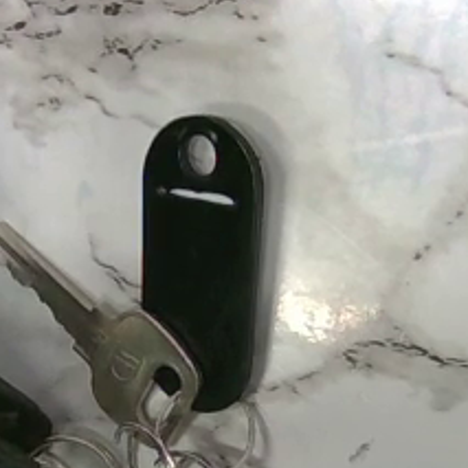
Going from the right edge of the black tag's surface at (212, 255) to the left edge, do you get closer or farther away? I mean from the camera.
Farther away
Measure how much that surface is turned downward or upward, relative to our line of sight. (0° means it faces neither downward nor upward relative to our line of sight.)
13° down
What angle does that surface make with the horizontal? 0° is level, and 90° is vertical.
4°
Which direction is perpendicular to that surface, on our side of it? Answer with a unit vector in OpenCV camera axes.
[-0.50, 0.17, -0.85]
